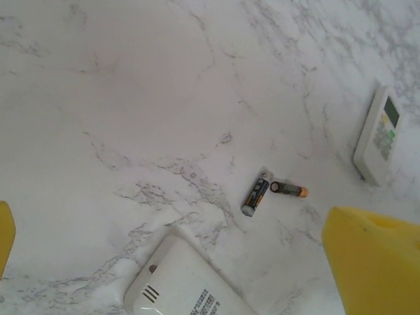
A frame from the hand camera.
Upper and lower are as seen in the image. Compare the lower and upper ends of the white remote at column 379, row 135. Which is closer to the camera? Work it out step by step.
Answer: Ends: upper column 390, row 86; lower column 367, row 183
Axis, lower to upper (right, down, forward): (0.42, -0.83, 0.37)
Result: the lower end
